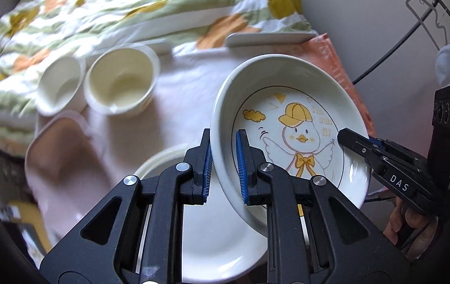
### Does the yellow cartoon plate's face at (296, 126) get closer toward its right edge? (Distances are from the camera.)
No.

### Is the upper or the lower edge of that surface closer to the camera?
Lower.

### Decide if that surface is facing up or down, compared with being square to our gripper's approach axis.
Up.

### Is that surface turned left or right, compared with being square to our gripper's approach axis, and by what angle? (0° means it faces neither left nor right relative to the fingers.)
16° right.

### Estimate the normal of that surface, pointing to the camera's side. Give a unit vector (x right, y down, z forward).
(0.22, -0.17, -0.96)

